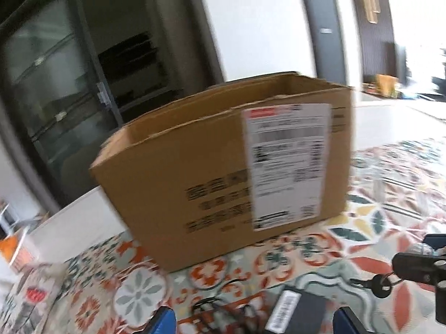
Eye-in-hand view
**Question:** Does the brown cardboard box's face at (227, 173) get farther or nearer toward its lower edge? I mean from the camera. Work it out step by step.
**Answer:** Normal (right, down, forward): x=0.16, y=0.42, z=-0.89
Result: Farther

